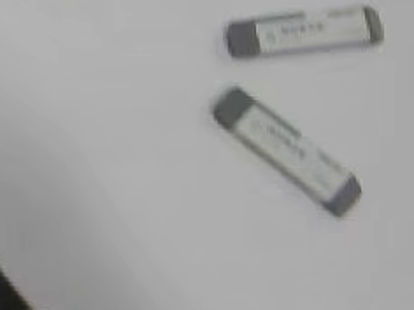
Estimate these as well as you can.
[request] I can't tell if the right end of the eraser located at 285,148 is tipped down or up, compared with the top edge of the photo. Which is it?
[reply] Down
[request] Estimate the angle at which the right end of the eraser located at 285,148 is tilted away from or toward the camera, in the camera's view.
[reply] 11° away
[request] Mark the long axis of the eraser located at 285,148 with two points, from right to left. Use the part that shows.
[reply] 356,201 and 219,99
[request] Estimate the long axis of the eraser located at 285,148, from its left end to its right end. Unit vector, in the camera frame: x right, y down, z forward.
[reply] (0.76, 0.63, 0.14)
